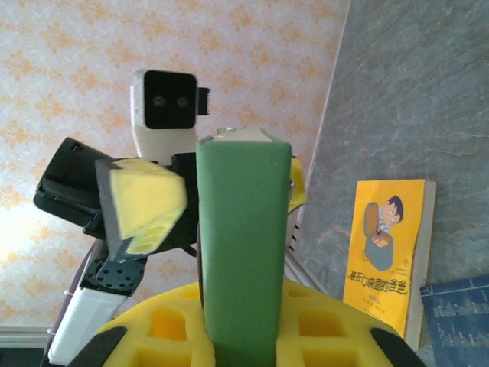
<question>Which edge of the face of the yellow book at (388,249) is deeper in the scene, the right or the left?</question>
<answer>left</answer>
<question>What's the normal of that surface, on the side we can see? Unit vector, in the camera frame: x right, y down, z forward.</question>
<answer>x=-0.97, y=-0.15, z=-0.21</answer>
